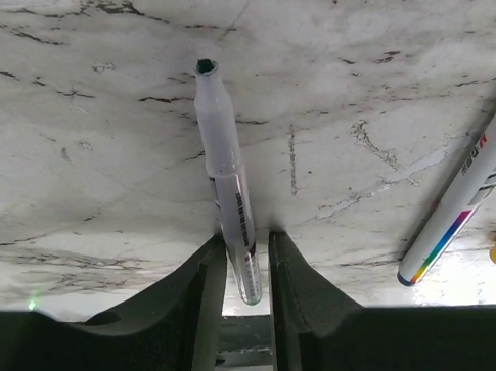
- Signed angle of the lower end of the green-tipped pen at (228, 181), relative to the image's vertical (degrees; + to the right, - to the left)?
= 11
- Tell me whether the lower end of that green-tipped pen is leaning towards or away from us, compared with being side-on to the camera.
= Away.
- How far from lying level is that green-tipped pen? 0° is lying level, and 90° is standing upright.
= 3 deg.
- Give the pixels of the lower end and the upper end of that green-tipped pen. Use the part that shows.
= (253, 305) and (203, 53)
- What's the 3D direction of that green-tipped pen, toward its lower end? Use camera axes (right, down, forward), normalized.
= (0.08, 0.61, 0.79)
